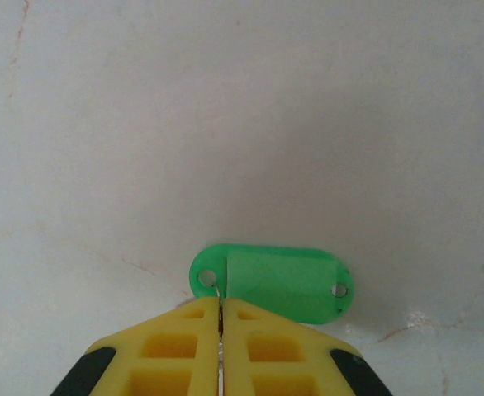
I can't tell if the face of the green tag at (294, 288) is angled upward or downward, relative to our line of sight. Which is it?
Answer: down
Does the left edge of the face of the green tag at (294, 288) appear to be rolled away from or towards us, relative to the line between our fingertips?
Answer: away
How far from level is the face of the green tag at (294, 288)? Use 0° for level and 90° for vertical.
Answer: 5 deg
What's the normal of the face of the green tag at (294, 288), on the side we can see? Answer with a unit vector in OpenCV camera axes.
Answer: (-0.15, 0.15, -0.98)
